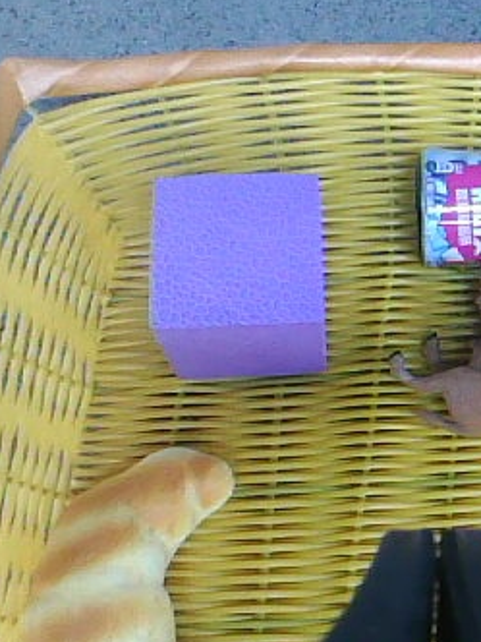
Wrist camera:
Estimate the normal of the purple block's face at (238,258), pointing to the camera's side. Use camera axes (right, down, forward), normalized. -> [-0.12, -0.38, -0.92]
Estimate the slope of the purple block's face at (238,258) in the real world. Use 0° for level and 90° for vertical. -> 4 degrees.
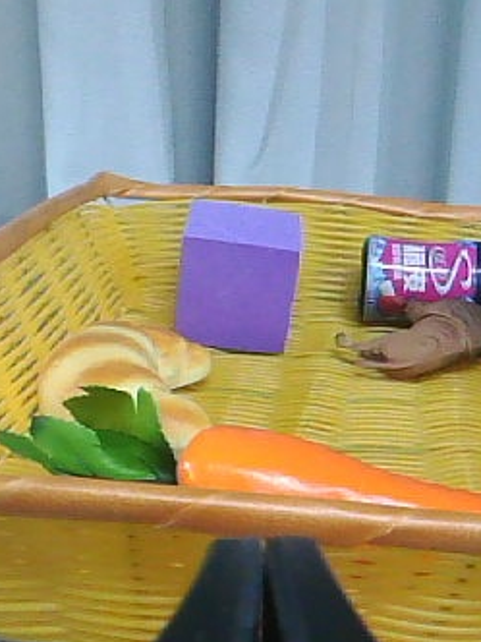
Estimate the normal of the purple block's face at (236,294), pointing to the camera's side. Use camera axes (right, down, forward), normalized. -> [-0.04, 0.39, -0.92]
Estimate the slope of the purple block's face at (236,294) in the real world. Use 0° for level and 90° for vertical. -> 88 degrees.
